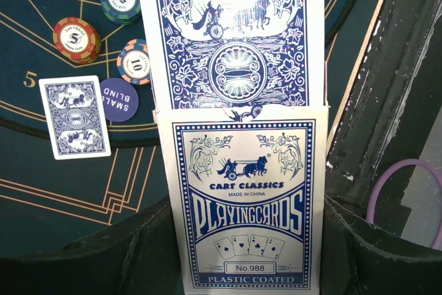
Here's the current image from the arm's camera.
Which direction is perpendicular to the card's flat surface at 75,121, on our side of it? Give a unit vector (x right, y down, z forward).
(-0.11, 0.22, -0.97)
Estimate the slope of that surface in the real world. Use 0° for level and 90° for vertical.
4 degrees
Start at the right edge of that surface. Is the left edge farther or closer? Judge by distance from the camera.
farther
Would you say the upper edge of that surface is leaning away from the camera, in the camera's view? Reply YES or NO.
NO
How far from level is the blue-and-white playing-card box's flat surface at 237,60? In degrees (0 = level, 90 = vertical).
4 degrees
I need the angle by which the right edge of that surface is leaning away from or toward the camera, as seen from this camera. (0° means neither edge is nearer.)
toward the camera by 6 degrees
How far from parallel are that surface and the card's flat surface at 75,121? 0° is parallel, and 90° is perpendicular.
3 degrees
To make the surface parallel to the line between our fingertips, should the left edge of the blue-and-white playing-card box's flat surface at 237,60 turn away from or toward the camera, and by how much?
turn it toward the camera by 1 degree
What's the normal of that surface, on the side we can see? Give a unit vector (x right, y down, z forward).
(-0.16, 0.19, -0.97)
